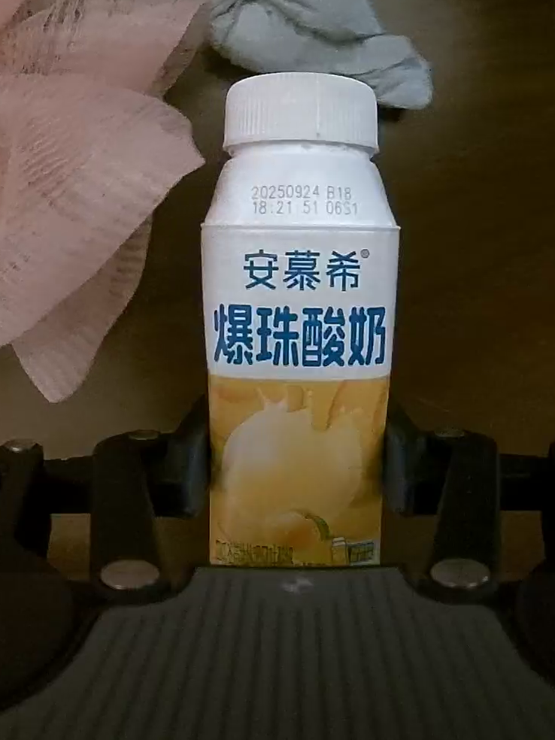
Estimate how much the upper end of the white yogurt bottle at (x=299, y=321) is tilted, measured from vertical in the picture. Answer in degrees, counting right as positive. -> 1
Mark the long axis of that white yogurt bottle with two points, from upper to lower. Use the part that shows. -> (x=305, y=73) and (x=293, y=569)
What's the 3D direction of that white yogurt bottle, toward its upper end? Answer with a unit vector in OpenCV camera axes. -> [0.02, -1.00, -0.10]
